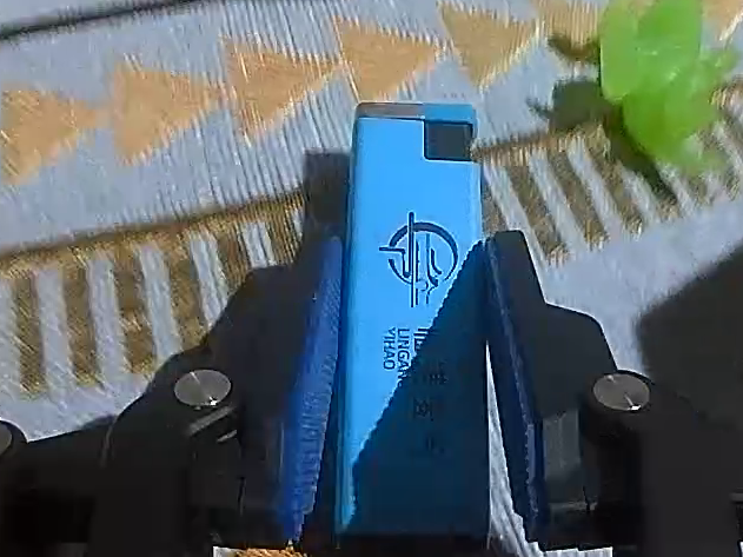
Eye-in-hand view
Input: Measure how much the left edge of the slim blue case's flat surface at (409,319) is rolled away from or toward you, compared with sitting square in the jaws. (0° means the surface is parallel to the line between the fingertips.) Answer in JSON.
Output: {"direction": "toward", "degrees": 5}
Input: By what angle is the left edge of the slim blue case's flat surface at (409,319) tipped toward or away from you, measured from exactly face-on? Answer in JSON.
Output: {"direction": "toward", "degrees": 6}
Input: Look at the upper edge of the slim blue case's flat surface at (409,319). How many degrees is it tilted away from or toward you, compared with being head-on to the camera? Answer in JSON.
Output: {"direction": "away", "degrees": 18}
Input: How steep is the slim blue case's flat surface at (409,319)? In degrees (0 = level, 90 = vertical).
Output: 4 deg
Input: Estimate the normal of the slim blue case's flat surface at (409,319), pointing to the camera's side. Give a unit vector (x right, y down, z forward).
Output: (0.05, -0.36, -0.93)
